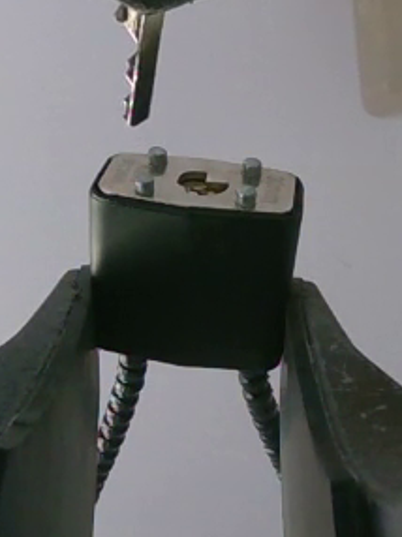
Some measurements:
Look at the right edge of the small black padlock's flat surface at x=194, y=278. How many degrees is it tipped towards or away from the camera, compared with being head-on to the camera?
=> Towards the camera by 9°.
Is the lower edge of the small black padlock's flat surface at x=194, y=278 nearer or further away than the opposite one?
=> Further away.
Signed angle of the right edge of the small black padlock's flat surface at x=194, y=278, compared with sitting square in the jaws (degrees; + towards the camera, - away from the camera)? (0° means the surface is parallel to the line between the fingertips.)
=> 5
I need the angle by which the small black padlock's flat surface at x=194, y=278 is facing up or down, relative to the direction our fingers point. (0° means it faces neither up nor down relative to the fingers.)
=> Up by 29°.
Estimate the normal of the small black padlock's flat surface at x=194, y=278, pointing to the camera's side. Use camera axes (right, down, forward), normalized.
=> [-0.13, 0.44, -0.89]
